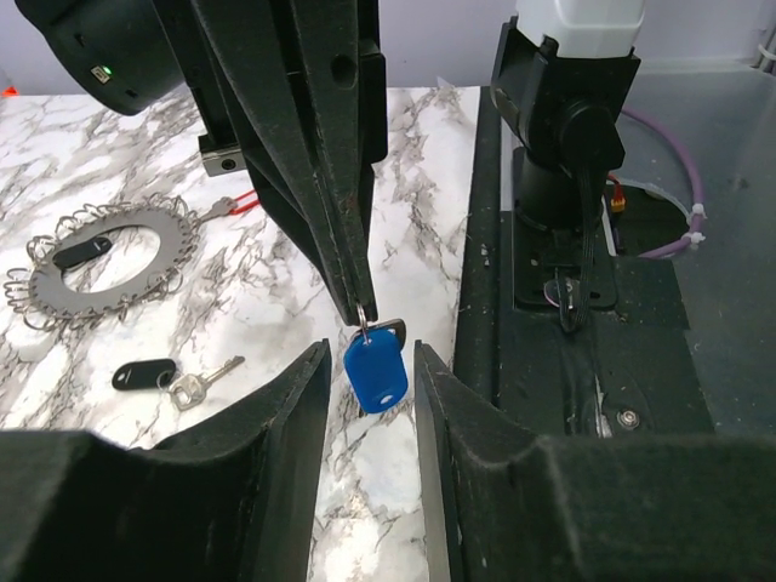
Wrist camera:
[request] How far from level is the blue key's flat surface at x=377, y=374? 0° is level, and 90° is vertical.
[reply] 68 degrees
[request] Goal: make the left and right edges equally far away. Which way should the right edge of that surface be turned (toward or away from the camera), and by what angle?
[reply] Turn it toward the camera by 11 degrees
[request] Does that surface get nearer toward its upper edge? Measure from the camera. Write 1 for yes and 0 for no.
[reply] 1
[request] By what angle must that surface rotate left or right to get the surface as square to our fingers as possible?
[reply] Turn it left by 12 degrees
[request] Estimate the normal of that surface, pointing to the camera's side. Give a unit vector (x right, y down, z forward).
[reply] [0.18, 0.41, -0.90]
